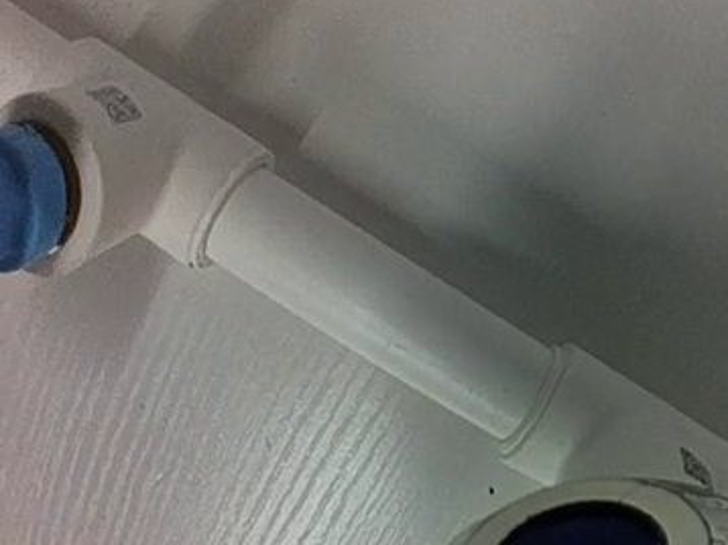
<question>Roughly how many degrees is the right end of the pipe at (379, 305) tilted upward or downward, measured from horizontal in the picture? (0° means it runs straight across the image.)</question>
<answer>32° downward</answer>
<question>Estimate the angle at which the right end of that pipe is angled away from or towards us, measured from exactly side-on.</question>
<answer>4° towards us</answer>
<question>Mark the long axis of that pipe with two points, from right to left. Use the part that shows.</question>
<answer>(535, 402) and (224, 205)</answer>
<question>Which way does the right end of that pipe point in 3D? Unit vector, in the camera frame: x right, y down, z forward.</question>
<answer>x=0.84, y=0.53, z=-0.11</answer>
